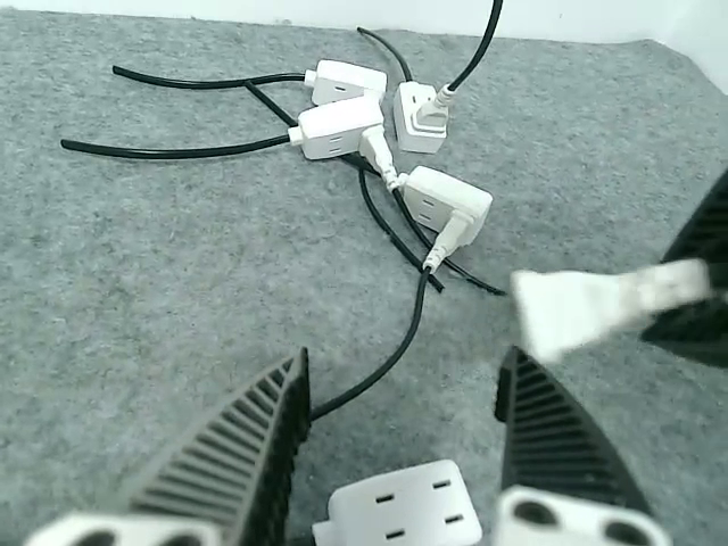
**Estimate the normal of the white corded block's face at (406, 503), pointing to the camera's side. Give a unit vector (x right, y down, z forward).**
[0.12, -0.68, -0.72]

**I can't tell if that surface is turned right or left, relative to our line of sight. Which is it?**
right

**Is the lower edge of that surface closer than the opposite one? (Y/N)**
Y

